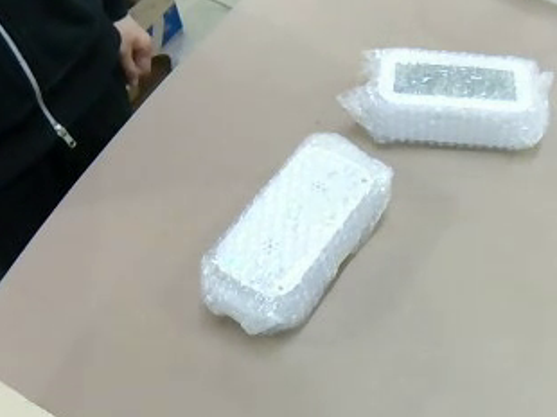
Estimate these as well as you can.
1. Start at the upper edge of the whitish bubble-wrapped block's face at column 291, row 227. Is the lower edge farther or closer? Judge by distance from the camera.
closer
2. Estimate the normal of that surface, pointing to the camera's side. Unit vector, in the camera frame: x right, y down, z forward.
x=-0.11, y=-0.56, z=-0.82
